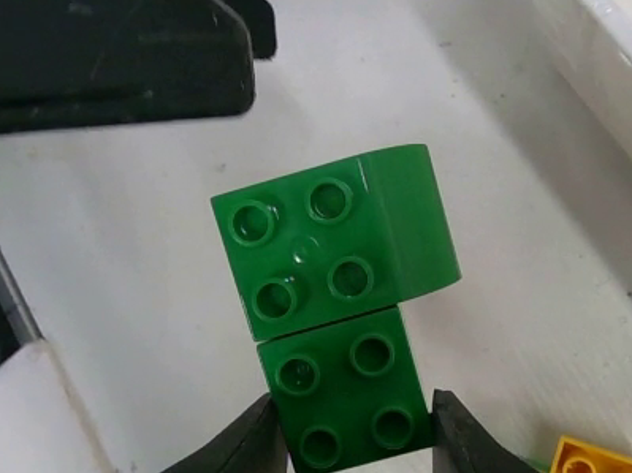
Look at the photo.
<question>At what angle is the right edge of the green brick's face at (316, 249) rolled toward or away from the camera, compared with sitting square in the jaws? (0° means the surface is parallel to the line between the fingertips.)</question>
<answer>1° toward</answer>
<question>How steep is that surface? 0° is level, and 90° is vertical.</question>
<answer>18°</answer>
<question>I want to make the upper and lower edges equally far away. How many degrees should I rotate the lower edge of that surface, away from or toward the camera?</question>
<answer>Turn it 2° away from the camera</answer>
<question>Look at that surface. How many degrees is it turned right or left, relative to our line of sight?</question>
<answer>7° left</answer>
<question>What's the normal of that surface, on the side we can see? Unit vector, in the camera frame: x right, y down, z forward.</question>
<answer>(-0.12, -0.06, -0.99)</answer>
